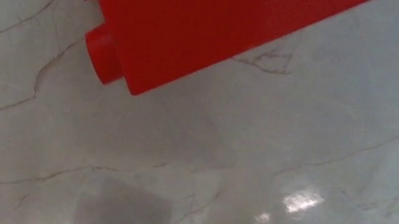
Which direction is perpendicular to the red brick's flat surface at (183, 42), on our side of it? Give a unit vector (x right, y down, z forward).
[0.10, 0.29, -0.95]
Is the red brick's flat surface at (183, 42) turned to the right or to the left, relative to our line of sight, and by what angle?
right by 4 degrees
